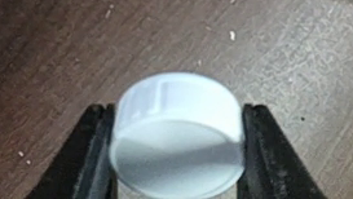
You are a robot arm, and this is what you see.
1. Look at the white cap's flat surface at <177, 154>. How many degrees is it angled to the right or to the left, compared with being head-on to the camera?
To the left by 1°
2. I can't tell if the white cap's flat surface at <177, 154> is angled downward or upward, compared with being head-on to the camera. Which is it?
Downward
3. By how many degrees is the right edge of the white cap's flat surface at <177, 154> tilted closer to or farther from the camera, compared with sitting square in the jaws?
Closer to the camera by 1°
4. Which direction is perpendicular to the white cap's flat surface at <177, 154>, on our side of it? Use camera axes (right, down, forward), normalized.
[-0.01, 0.65, -0.76]
